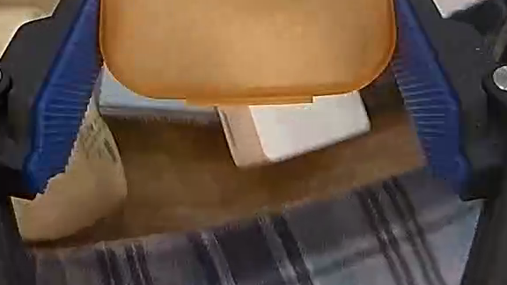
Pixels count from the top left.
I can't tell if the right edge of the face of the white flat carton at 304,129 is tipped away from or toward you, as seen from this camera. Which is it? away
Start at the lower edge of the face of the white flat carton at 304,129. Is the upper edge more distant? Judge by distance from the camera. yes
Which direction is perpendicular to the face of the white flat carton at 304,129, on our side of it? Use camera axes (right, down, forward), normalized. x=0.48, y=-0.21, z=-0.85
